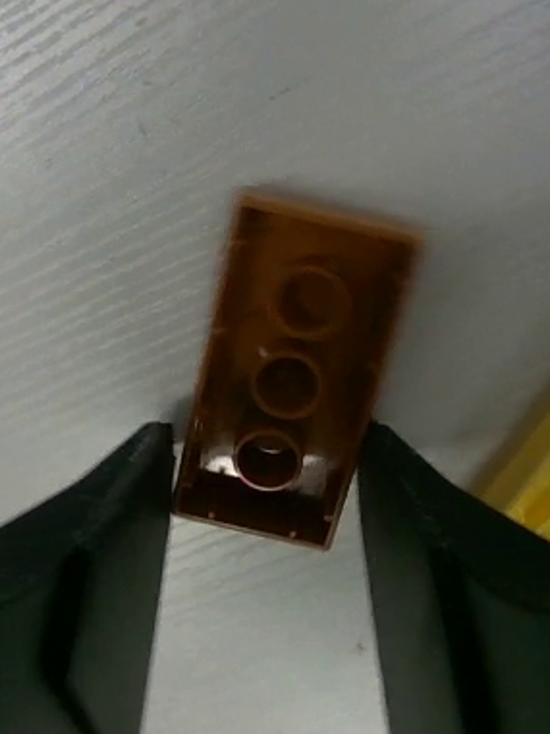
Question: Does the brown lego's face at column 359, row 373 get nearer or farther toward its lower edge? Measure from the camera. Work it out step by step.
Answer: Normal (right, down, forward): [-0.06, 0.34, -0.94]
Result: Farther.

